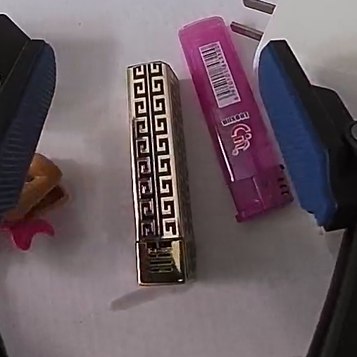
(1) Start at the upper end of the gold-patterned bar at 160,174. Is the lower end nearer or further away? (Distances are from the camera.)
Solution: Nearer.
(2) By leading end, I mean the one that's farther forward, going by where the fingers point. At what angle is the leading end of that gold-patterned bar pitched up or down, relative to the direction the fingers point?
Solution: Up by 35°.
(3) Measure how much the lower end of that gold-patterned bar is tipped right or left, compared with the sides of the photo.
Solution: Right by 5°.
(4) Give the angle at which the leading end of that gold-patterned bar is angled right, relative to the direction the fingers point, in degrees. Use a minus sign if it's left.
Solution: -5
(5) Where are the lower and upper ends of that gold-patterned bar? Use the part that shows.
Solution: 169,284 and 151,61
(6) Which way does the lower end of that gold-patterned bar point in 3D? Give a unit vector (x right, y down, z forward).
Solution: (0.10, 0.98, -0.15)
